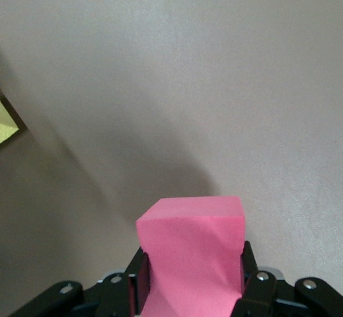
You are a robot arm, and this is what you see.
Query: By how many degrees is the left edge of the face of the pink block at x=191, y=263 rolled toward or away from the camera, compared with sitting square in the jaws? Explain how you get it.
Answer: Normal (right, down, forward): [-0.19, 0.05, -0.98]
Line between the fingertips: [0.99, -0.01, -0.15]
Result: Away from the camera by 2°
